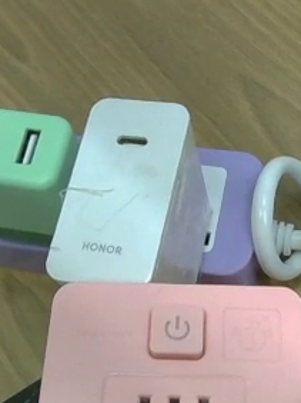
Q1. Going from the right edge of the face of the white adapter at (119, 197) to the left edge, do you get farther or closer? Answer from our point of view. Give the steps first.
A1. Normal (right, down, forward): (-0.16, -0.44, -0.88)
Result: farther

